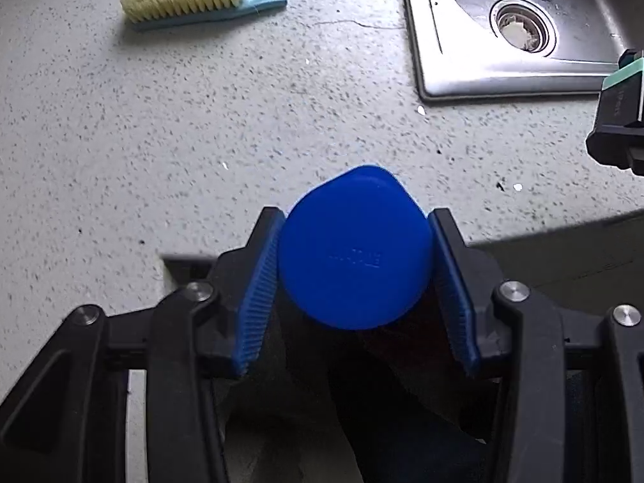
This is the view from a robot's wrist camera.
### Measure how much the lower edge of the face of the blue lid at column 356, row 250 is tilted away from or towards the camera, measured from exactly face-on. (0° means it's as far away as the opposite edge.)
2 deg away

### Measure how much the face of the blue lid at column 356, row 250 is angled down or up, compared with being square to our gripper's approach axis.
33 deg up

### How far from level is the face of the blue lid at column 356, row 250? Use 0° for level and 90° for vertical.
7 deg

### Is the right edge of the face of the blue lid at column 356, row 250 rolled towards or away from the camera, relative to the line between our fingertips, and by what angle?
2 deg towards

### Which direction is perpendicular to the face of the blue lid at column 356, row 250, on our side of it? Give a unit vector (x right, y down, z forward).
(-0.09, 0.01, -1.00)

